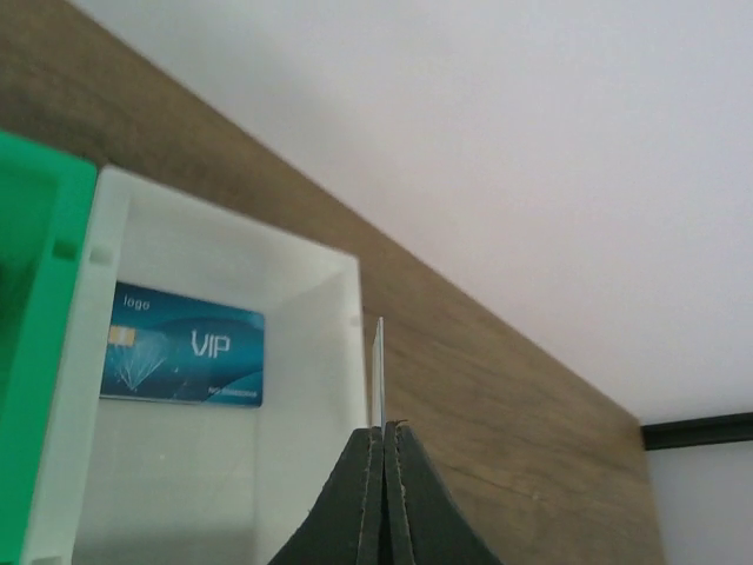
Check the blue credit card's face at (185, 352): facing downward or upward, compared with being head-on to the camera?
Upward
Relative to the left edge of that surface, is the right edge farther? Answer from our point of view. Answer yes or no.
Yes
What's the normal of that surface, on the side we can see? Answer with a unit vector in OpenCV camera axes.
[0.70, -0.31, -0.65]
